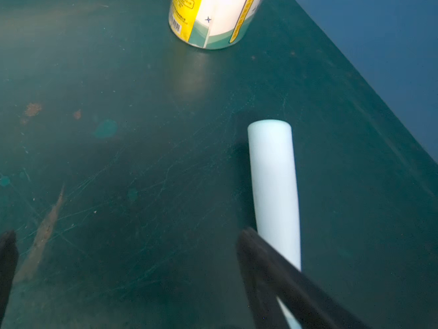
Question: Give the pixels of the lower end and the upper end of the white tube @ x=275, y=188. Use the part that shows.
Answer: x=282, y=267 and x=268, y=119

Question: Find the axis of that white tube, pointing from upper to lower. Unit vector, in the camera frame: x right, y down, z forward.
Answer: [-0.01, 0.99, -0.17]

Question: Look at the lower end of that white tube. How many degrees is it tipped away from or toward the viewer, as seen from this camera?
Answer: toward by 6 degrees

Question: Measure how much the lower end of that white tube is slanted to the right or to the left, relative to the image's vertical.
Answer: right by 5 degrees

